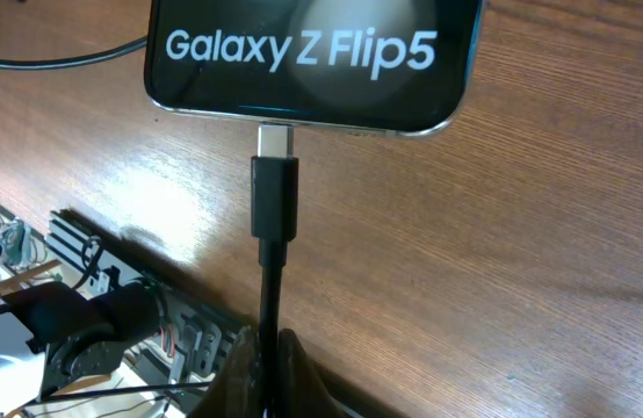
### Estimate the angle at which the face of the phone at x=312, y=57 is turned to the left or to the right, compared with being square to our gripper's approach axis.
to the left by 23°

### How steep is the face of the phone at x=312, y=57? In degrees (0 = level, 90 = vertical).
9°

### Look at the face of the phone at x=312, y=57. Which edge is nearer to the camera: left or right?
the right edge

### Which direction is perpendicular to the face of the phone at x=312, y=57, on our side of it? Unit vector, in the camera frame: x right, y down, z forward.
(-0.25, 0.03, -0.97)

